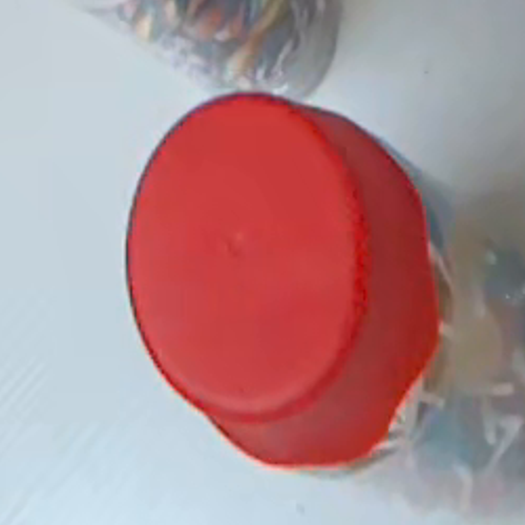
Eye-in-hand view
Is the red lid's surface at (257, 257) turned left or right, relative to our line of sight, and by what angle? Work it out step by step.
Normal (right, down, forward): (-0.45, -0.18, -0.87)
Result: 27° left.
